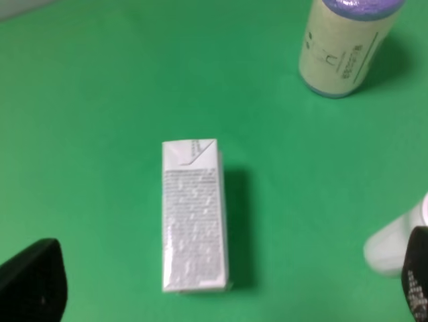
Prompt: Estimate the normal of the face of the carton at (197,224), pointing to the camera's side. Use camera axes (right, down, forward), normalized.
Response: [-0.02, -0.31, -0.95]

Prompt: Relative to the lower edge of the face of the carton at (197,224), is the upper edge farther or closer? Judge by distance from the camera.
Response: Farther.

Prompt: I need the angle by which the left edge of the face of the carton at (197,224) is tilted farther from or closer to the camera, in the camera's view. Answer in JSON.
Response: {"direction": "farther", "degrees": 3}

